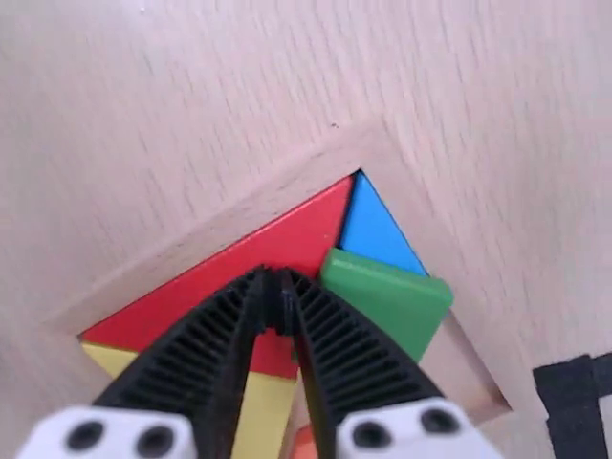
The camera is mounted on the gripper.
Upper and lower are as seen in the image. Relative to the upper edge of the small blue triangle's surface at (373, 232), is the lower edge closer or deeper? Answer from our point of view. deeper
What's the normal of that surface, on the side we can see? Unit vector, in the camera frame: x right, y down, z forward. [0.05, 0.35, -0.94]
